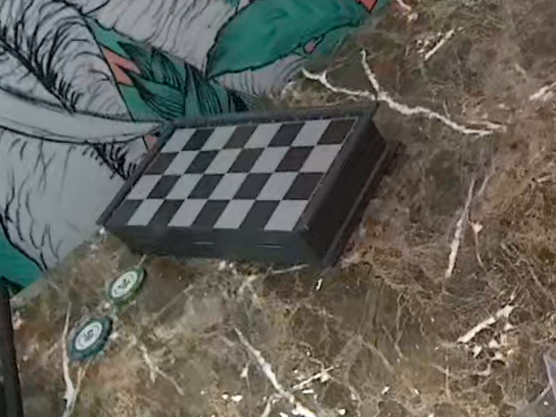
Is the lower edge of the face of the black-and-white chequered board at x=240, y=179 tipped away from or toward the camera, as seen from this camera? Toward.
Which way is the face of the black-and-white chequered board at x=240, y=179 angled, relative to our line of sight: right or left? Left.
